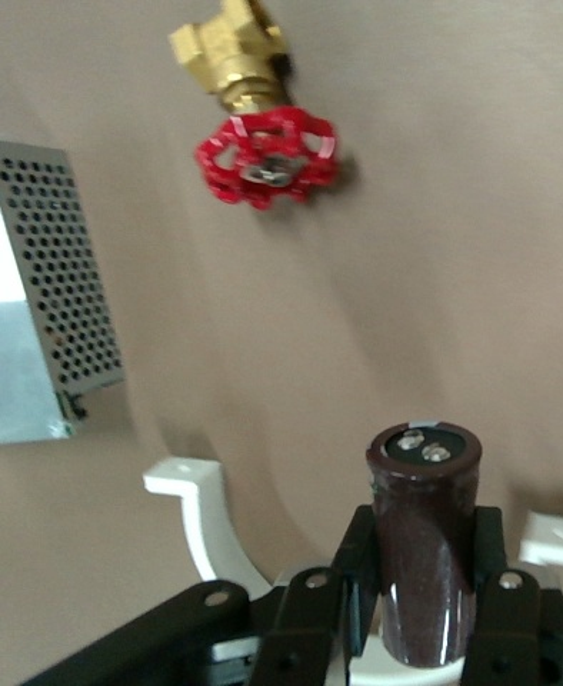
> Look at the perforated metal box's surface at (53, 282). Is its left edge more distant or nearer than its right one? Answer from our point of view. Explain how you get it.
Normal (right, down, forward): [0.87, -0.13, -0.48]
Result: nearer
